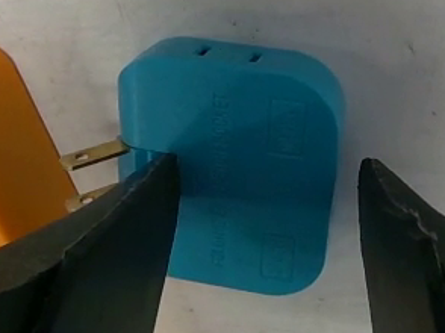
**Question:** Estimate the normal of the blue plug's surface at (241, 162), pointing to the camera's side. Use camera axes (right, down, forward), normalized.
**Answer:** (-0.28, 0.45, -0.85)

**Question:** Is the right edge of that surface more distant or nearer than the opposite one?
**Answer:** Nearer.

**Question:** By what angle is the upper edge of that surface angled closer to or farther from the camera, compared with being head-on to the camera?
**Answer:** 28 deg closer to the camera.

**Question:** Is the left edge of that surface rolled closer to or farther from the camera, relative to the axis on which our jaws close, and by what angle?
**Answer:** 10 deg farther from the camera.

